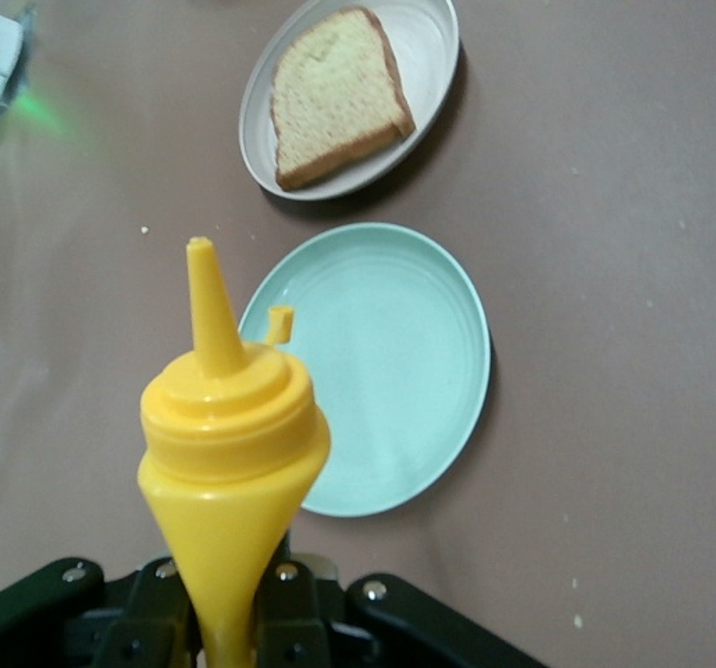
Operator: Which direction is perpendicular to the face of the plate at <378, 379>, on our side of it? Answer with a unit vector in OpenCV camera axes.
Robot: [-0.47, -0.23, -0.85]
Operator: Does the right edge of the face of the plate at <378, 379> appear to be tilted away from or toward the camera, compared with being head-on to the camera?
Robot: Toward.
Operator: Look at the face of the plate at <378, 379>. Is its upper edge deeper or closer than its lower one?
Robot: Deeper.
